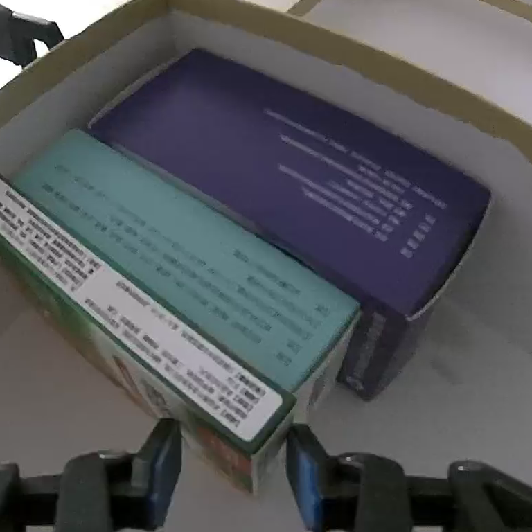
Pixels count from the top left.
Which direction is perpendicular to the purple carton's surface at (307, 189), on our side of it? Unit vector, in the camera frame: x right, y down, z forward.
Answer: (-0.04, -0.50, -0.87)
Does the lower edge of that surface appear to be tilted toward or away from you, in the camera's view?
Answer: Toward me.
